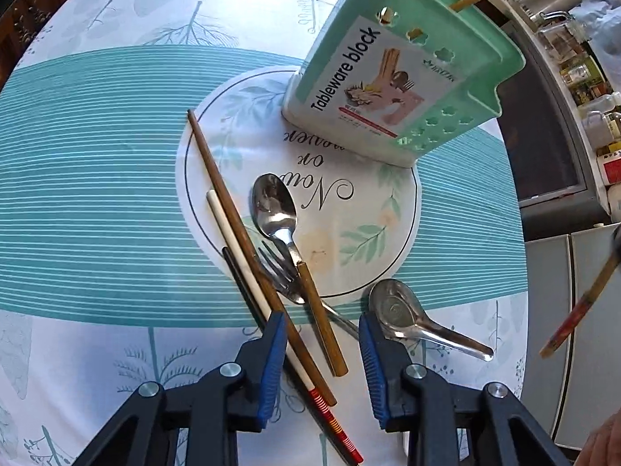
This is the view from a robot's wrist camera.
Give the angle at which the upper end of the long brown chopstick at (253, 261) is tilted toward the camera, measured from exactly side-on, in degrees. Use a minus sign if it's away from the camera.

-2

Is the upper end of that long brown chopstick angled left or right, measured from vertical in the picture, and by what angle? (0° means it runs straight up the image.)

26 deg left

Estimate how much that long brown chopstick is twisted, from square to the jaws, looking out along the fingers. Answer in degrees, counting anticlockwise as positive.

27

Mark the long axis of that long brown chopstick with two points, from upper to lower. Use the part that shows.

(189, 109) and (333, 405)

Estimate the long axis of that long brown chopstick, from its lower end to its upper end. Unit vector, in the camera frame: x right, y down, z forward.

x=-0.44, y=-0.90, z=0.03

